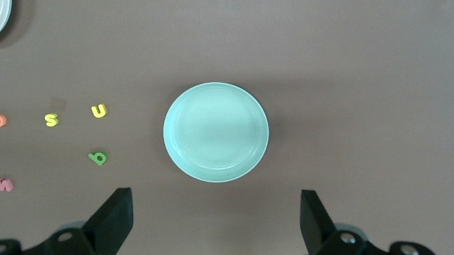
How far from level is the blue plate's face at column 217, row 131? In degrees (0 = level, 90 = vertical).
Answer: 1 degree
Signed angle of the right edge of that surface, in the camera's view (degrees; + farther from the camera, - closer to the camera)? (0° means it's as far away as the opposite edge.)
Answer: -3
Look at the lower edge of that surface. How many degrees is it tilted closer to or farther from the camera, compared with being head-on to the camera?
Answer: farther from the camera by 18 degrees
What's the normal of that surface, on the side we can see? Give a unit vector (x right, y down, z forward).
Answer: [-0.02, 0.30, -0.95]
